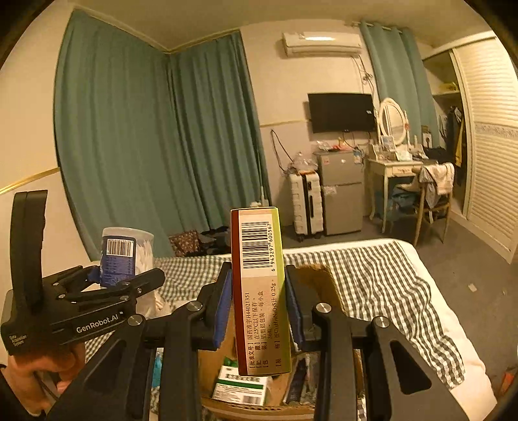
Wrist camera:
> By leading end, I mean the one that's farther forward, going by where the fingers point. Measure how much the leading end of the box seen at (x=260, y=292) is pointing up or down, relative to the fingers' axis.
Up by 51°.
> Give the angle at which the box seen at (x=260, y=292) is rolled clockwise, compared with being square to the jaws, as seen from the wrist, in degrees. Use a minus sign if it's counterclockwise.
-4
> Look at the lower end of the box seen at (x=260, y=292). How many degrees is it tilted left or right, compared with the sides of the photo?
Right by 3°.
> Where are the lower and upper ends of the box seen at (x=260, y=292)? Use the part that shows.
(x=265, y=375) and (x=255, y=207)
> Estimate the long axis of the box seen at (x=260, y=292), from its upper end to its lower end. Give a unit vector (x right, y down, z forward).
(0.06, 0.90, -0.44)
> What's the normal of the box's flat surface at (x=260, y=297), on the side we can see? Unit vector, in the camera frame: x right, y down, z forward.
(-0.01, -0.44, -0.90)
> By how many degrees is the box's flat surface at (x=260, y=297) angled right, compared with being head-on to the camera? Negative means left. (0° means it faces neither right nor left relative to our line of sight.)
0
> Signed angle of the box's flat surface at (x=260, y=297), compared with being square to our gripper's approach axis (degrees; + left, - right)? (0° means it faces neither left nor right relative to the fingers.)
1
